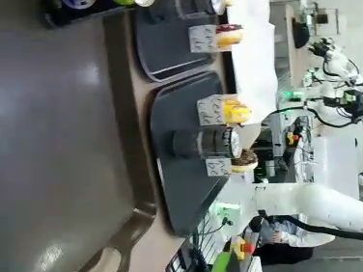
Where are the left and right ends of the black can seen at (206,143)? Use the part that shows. (172,146) and (241,140)
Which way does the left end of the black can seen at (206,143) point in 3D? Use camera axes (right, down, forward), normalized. x=-0.90, y=0.08, z=0.44
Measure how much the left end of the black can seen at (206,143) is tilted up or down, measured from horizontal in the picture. 5 deg down
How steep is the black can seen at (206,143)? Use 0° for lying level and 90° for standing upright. 88 deg
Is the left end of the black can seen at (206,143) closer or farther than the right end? farther
